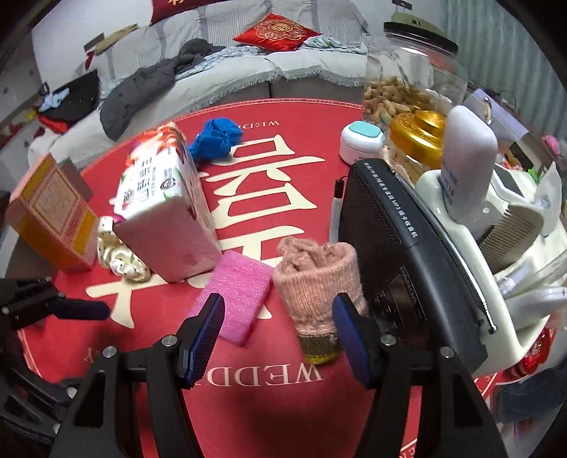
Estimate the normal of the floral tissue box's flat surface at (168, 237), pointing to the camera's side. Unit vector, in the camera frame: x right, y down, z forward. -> x=0.38, y=0.72, z=-0.58
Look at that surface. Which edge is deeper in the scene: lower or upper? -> Lower.
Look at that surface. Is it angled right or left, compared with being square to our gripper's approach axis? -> Right.
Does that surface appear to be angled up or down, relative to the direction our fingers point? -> Down.
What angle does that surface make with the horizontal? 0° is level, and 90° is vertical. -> 90 degrees.
